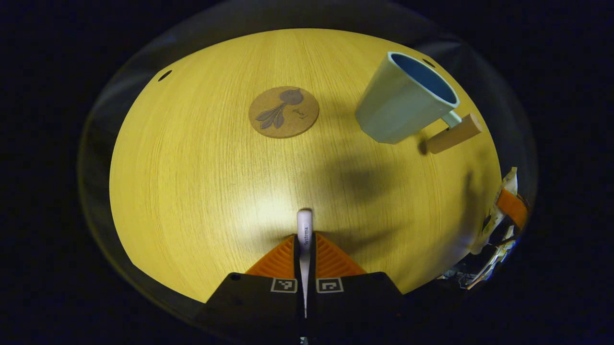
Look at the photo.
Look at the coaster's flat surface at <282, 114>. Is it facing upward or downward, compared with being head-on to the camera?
up
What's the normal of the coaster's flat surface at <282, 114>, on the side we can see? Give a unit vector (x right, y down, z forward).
(0.05, -0.18, -0.98)
